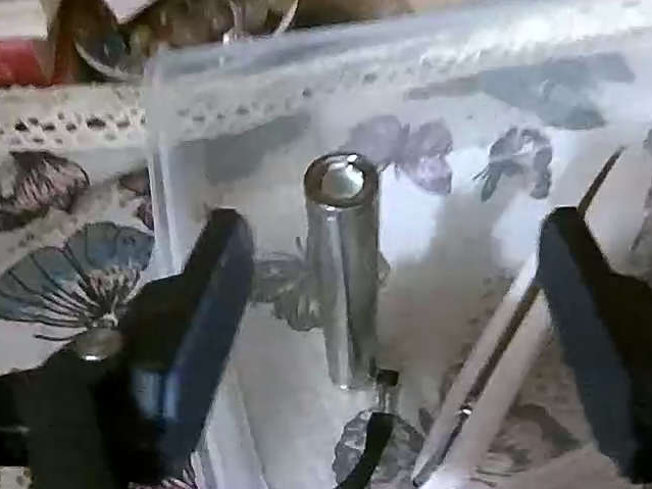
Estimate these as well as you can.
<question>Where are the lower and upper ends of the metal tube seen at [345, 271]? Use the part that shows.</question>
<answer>[353, 389] and [339, 152]</answer>
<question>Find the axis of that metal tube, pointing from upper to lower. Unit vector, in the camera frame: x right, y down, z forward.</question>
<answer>(0.05, 0.57, 0.82)</answer>
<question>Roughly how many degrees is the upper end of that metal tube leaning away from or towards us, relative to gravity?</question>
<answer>Away from us by 1 deg</answer>
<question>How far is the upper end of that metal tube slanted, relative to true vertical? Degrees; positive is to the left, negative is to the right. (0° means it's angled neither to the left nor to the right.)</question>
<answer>1</answer>
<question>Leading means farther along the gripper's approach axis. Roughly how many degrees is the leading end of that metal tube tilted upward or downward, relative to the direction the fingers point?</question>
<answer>Downward by 66 deg</answer>
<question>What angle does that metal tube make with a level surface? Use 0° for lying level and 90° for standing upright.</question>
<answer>88 deg</answer>
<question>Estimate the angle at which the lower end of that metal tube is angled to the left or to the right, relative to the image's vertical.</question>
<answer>To the right by 3 deg</answer>
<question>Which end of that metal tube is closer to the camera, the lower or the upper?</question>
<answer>The upper end</answer>
